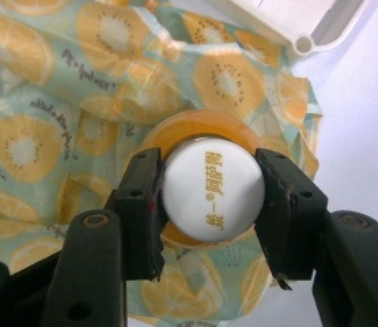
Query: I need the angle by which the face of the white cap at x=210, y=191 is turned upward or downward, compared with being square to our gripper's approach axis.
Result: 16° up.
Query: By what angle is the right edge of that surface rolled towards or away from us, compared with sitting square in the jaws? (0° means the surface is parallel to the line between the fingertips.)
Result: 1° towards.
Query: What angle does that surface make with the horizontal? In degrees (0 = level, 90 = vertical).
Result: 1°.
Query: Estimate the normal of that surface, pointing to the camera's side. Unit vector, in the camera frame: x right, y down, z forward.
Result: (0.01, 0.02, -1.00)
